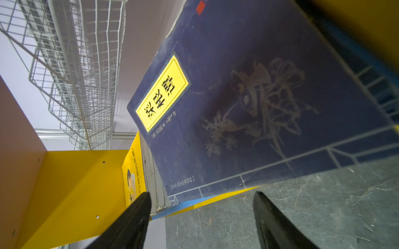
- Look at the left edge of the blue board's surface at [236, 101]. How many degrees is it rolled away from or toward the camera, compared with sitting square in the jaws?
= Away from the camera by 42 degrees
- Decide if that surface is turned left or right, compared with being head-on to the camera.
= Left
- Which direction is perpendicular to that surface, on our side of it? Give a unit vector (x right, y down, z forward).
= x=-0.68, y=0.17, z=-0.72
